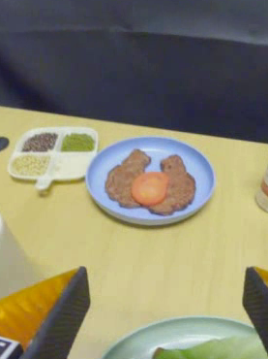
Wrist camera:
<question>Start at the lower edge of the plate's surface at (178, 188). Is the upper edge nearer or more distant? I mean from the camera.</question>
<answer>more distant</answer>
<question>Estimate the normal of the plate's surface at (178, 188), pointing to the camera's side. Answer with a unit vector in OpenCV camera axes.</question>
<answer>x=-0.01, y=-0.71, z=-0.71</answer>
